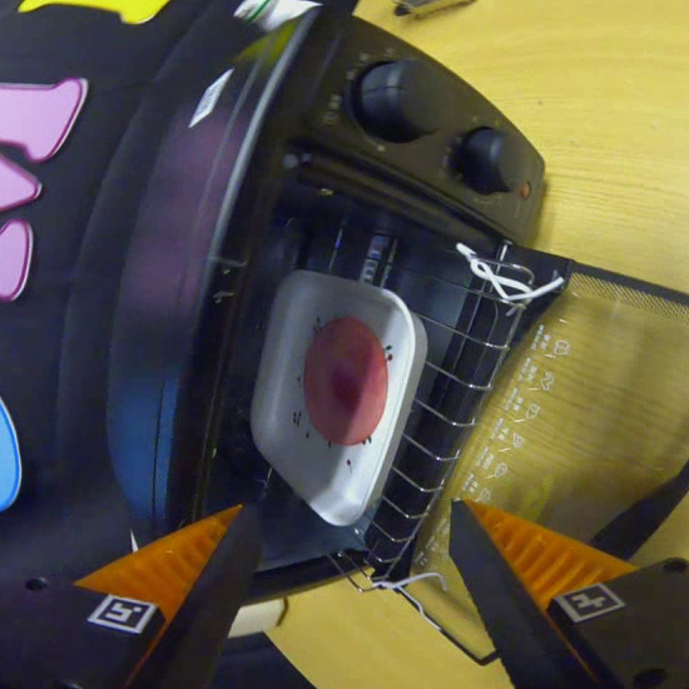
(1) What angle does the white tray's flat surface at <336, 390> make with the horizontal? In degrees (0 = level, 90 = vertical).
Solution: 2 deg
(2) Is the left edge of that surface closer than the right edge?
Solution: nope
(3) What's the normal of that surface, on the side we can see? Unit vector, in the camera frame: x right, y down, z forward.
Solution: x=-0.75, y=-0.06, z=-0.65
